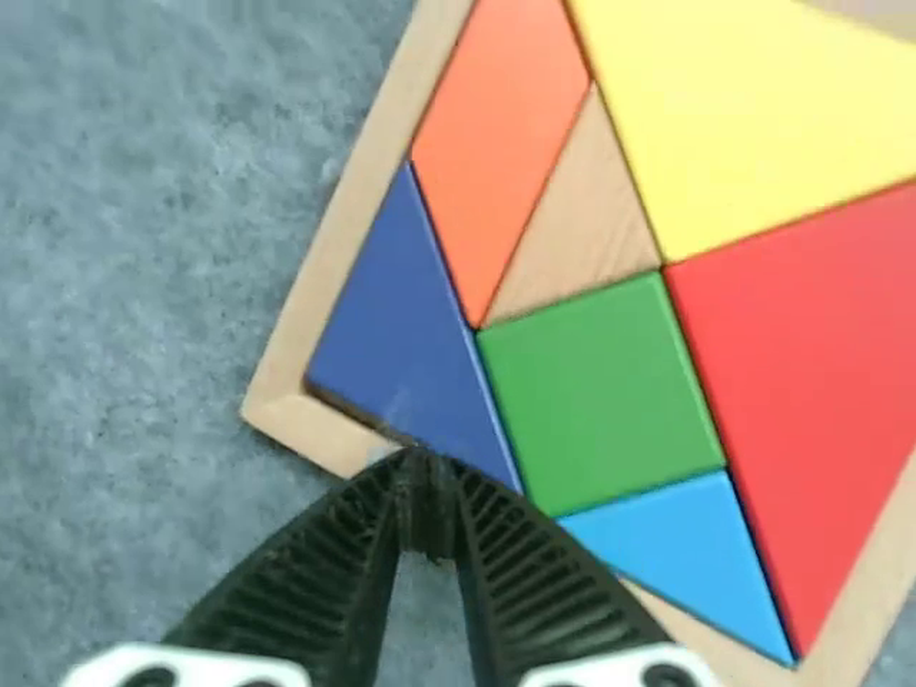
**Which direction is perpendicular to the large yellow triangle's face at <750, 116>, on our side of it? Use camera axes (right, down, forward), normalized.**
x=-0.20, y=-0.04, z=-0.98

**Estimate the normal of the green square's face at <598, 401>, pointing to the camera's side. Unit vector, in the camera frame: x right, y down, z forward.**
x=-0.20, y=-0.01, z=-0.98

